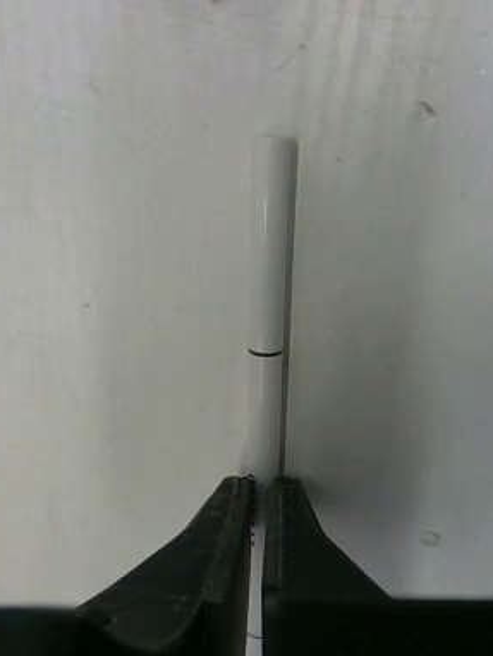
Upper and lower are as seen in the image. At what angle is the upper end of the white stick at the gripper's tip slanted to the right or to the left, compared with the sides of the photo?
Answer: to the right by 2°
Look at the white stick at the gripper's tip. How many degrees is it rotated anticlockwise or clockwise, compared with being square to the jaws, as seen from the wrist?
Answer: clockwise by 4°
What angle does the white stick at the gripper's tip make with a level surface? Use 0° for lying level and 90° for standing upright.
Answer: 0°
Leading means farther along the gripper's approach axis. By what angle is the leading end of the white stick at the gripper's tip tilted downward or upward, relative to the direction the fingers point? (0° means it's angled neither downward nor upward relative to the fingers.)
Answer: upward by 66°
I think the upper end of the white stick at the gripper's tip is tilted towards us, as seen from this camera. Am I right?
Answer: yes
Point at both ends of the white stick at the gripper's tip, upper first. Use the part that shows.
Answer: <275, 136> and <261, 497>
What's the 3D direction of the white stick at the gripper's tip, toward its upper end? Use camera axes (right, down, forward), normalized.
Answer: [0.02, -0.94, -0.33]
